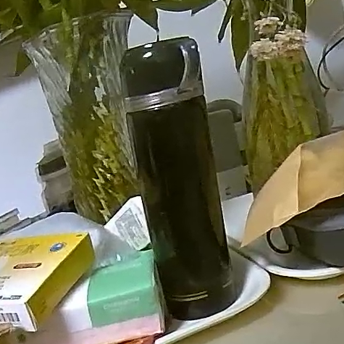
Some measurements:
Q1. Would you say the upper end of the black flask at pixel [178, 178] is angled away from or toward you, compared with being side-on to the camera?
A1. toward

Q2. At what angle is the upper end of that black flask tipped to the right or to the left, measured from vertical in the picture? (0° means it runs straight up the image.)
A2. left by 11 degrees

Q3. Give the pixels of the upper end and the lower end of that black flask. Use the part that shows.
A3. [155, 42] and [208, 316]

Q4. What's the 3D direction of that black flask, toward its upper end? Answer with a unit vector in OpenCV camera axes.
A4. (-0.22, -0.96, -0.17)

